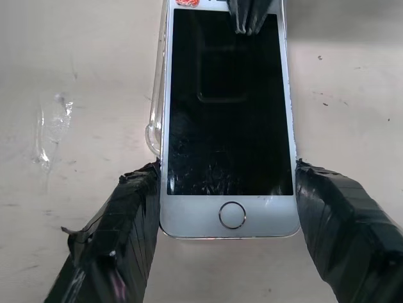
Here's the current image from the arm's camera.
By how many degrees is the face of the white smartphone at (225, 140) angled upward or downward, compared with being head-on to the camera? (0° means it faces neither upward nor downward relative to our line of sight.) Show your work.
Normal (right, down, forward): x=0.03, y=-0.21, z=-0.98
Result: 15 degrees up
